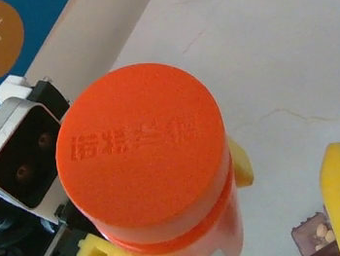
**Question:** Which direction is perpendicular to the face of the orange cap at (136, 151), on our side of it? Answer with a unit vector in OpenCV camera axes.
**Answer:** (-0.11, -0.50, -0.86)

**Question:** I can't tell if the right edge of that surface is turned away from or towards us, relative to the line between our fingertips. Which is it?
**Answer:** towards us

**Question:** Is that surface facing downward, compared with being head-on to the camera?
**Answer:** no

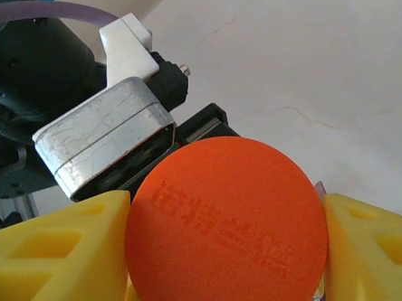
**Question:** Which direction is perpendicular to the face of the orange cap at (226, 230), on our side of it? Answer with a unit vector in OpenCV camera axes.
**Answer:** (-0.04, -0.28, -0.96)

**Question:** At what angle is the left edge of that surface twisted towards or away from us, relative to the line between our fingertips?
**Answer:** 1 degree towards us

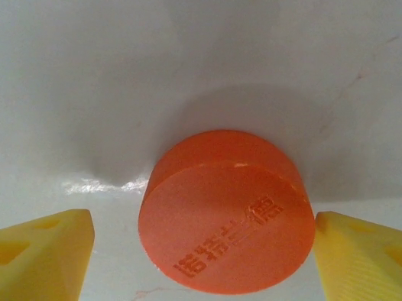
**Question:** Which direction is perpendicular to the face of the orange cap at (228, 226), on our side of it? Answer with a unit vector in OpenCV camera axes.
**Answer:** (-0.06, 0.47, -0.88)

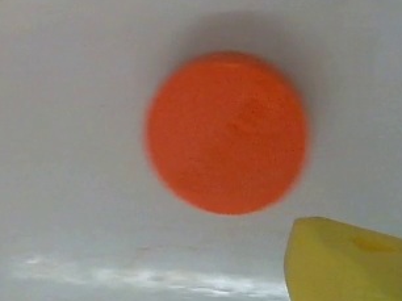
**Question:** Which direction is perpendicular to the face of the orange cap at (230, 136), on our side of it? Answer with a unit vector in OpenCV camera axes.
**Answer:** (-0.14, 0.29, -0.95)

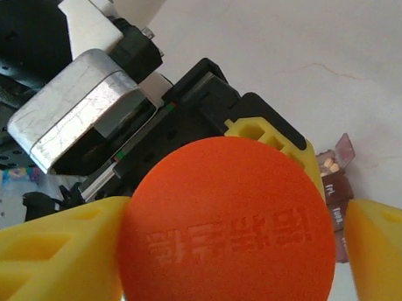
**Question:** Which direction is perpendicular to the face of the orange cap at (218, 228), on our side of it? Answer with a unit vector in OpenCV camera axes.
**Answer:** (-0.13, -0.18, -0.98)

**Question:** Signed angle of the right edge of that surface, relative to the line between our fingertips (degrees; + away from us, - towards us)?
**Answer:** -2

